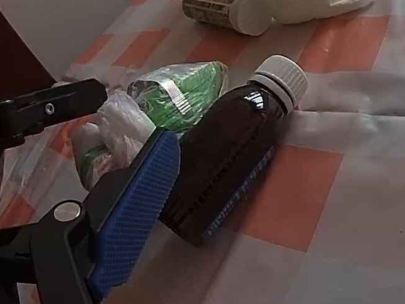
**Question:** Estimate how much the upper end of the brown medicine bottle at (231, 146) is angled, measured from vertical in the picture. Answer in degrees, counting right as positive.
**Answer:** 33

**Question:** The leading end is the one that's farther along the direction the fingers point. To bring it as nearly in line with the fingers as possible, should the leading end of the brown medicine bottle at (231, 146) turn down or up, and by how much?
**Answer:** Turn it down by 33°.

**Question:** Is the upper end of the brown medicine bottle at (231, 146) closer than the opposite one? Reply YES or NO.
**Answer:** NO

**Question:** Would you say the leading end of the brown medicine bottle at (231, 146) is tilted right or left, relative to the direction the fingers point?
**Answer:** Right.

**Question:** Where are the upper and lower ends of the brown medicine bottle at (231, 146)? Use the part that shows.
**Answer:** (289, 58) and (174, 233)

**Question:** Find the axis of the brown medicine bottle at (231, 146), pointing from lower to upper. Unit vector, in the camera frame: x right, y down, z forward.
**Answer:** [0.55, -0.80, 0.25]

